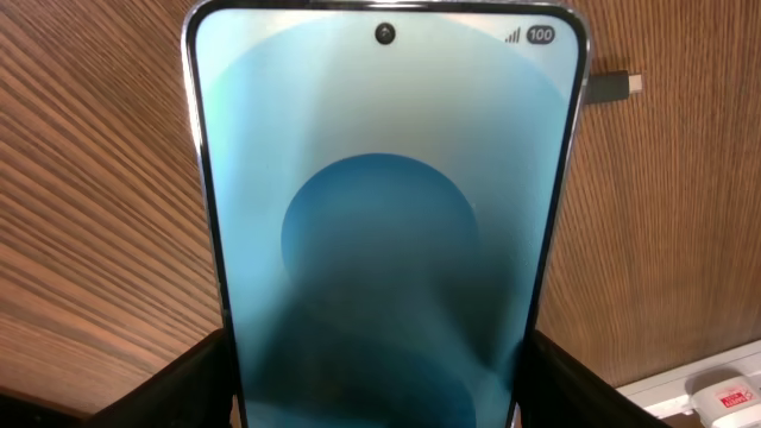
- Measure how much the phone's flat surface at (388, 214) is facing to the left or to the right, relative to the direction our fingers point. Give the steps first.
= Normal (right, down, forward): (-0.02, 0.35, -0.94)
Fingers: (0.01, -0.44, 0.90)
Result: to the left by 1°
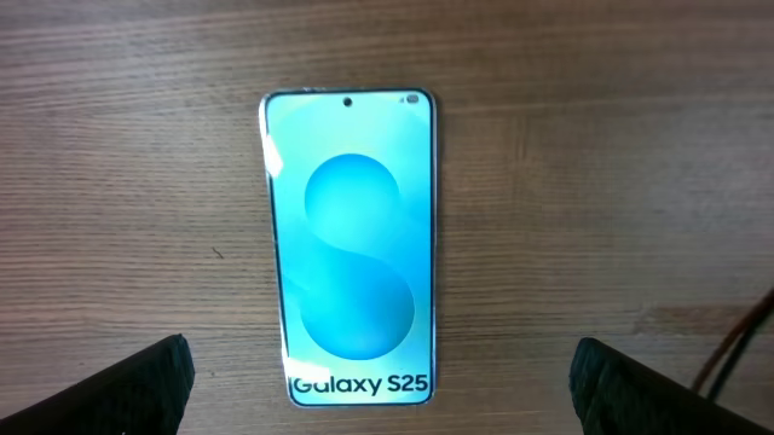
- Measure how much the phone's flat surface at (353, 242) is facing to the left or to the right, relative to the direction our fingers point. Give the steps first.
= Normal (right, down, forward): (0.01, 0.22, -0.98)
Fingers: (0.01, -0.44, 0.90)
Result: to the right by 1°
